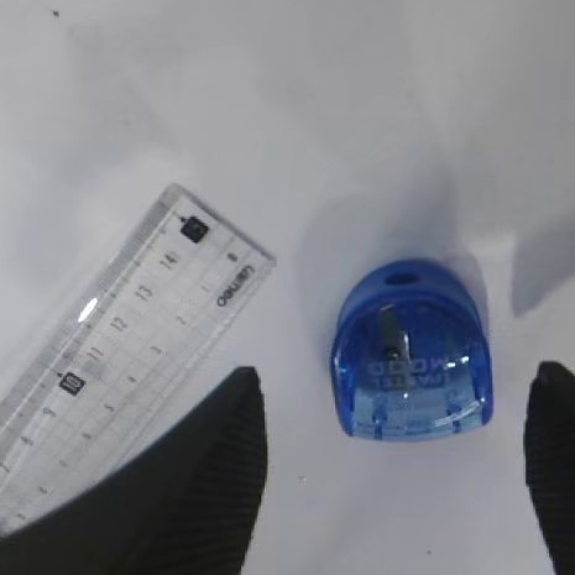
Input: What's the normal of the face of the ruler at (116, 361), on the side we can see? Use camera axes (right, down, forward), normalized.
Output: [-0.18, 0.37, -0.91]
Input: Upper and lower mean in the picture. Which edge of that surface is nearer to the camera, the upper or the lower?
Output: the upper edge
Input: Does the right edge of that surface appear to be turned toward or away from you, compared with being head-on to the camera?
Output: toward me
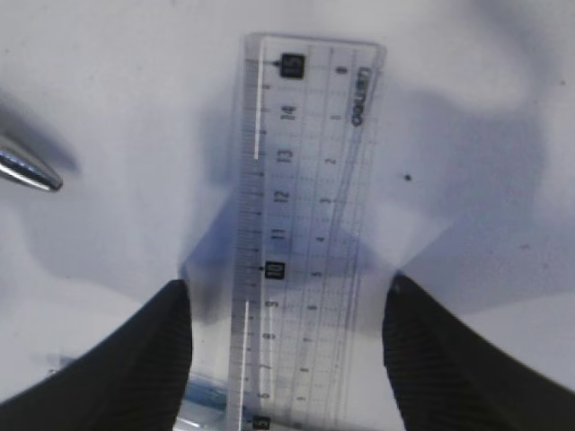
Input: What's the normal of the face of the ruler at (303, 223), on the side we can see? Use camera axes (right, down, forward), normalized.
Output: [-0.06, 0.47, -0.88]
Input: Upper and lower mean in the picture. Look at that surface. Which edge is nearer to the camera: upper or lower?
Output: the upper edge
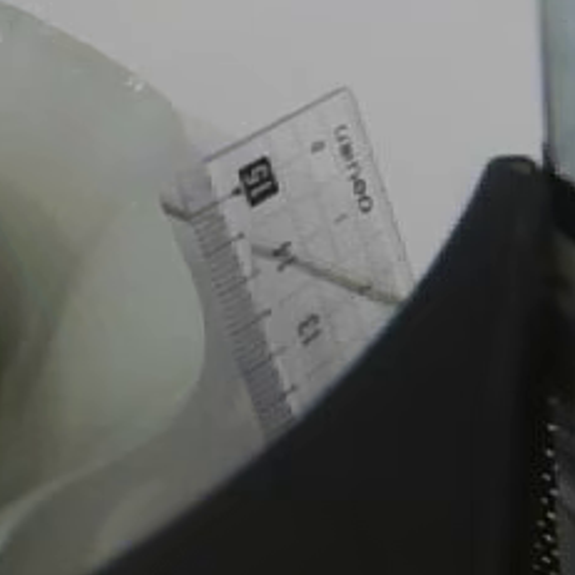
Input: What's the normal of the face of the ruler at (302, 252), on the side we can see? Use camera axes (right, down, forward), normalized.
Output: [0.67, 0.00, -0.74]
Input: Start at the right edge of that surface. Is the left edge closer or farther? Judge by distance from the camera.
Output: closer
